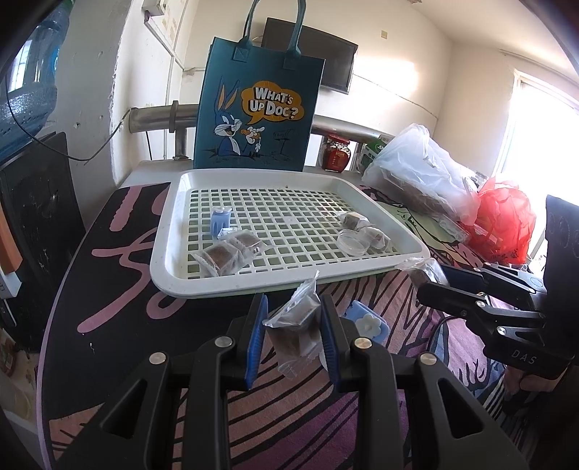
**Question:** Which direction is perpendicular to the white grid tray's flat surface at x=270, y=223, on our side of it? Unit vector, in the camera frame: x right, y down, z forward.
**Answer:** [0.19, -0.82, -0.54]

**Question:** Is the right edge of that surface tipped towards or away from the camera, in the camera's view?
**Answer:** away

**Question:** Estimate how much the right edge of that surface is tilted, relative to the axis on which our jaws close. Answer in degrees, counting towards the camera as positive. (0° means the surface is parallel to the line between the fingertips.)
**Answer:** -10

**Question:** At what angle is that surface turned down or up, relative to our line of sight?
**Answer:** 59 degrees up

